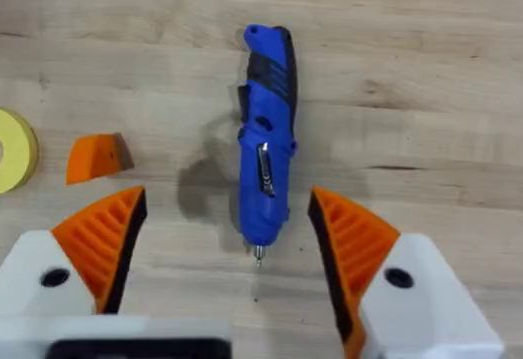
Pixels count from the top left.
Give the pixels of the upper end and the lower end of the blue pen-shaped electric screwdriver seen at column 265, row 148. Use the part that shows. column 272, row 25 and column 258, row 264
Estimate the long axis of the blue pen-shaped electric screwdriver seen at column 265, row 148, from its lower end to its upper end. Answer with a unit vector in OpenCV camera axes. x=0.06, y=-1.00, z=-0.04
